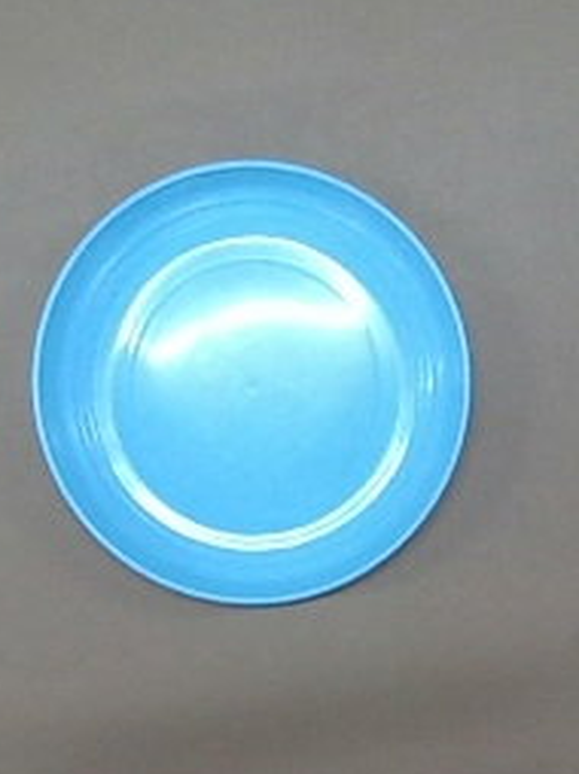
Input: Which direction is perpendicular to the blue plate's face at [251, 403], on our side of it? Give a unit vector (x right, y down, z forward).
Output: (-0.02, -0.04, -1.00)
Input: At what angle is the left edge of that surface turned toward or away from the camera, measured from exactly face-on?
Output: Away by 3 degrees.
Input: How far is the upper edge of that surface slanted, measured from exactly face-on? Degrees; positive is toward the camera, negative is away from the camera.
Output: -2
